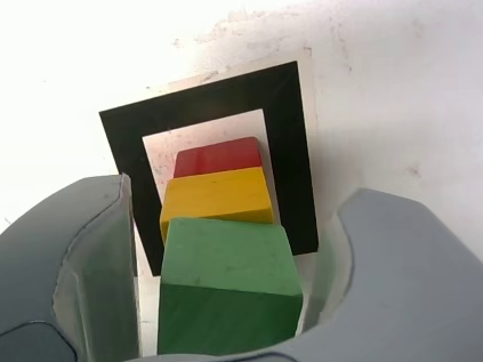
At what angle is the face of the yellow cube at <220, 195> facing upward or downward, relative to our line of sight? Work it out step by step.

Normal (right, down, forward): [-0.10, -0.90, -0.43]
Result: 63° up.

